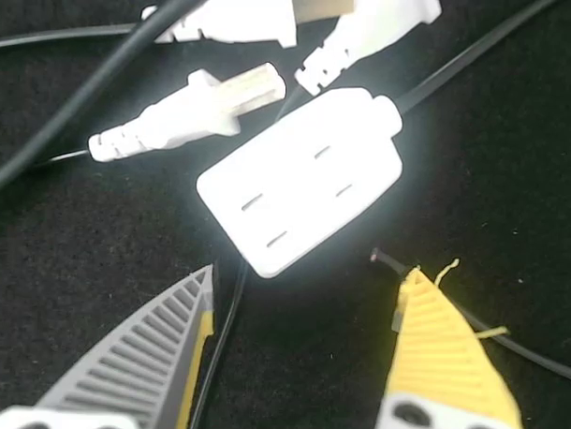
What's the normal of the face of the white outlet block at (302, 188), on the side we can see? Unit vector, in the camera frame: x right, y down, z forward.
(0.28, 0.18, -0.94)
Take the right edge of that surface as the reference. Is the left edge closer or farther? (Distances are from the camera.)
closer
